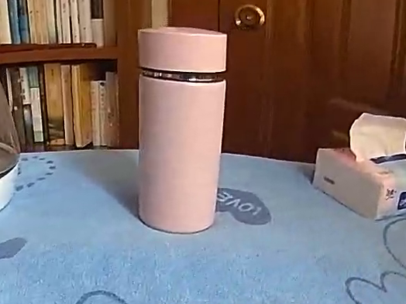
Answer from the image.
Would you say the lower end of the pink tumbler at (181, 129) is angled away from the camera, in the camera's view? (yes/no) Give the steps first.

Ends: lower (172, 232); upper (187, 27)
Axis, upper to lower (right, down, forward): [-0.11, 0.95, 0.30]
Result: Yes

